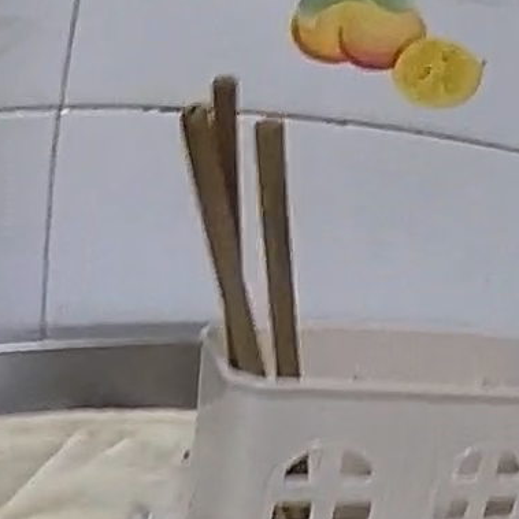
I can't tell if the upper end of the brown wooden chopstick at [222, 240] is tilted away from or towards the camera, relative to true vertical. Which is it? Towards the camera
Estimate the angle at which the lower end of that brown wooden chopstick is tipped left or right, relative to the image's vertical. 12° right
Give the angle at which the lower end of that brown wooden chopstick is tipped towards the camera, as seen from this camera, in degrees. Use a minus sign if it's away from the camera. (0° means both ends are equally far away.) -31
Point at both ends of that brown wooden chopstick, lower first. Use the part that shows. [252, 377] and [195, 104]
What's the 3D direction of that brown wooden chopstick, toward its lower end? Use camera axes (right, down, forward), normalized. [0.17, 0.84, 0.52]
